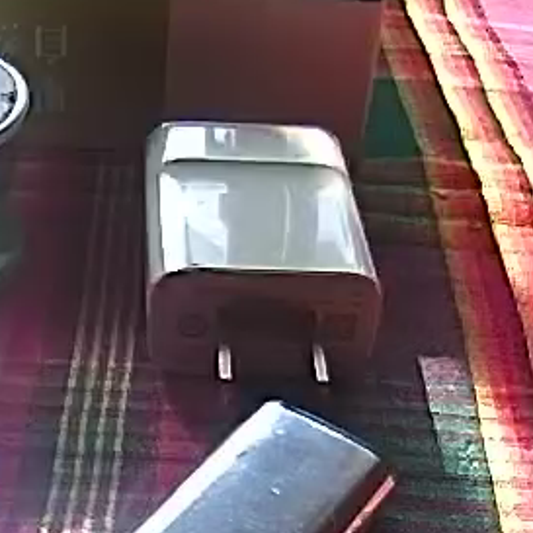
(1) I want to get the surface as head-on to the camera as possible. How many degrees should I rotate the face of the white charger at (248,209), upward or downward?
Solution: turn it 51 degrees down
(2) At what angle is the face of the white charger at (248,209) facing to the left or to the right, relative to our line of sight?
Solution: 10 degrees right
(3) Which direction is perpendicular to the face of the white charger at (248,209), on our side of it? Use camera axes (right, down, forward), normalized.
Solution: (0.12, -0.74, -0.66)
